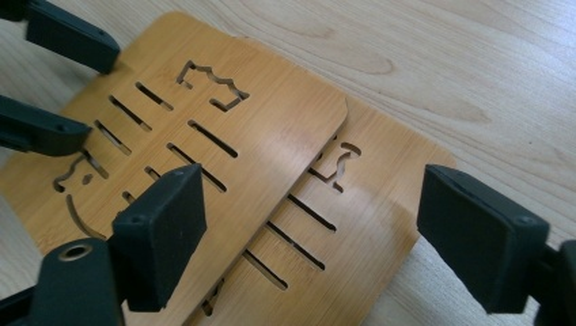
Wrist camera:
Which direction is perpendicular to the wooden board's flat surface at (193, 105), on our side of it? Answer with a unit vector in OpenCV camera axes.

(-0.13, -0.36, -0.92)

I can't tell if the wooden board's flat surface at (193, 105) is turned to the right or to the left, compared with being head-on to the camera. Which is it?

to the left

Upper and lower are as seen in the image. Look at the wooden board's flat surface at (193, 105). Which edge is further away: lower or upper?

the upper edge

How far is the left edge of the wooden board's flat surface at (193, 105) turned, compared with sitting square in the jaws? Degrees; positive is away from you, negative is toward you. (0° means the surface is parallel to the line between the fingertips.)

8

